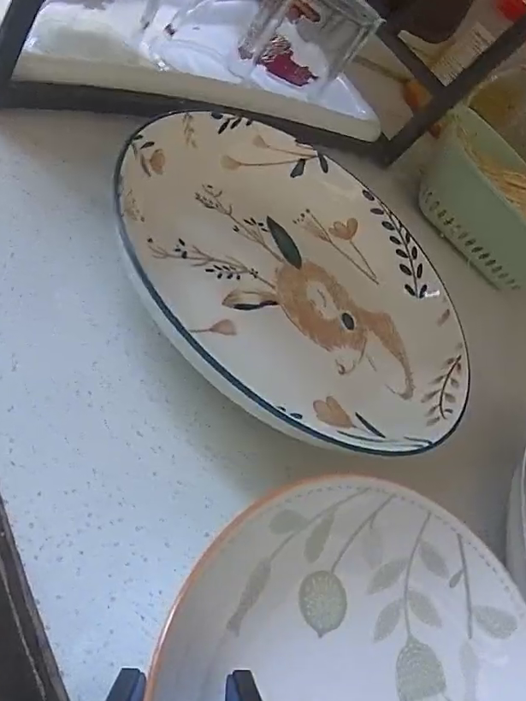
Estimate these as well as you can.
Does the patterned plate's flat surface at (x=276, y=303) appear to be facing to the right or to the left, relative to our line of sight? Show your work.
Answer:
Normal (right, down, forward): x=0.56, y=-0.51, z=-0.65
Result: to the right
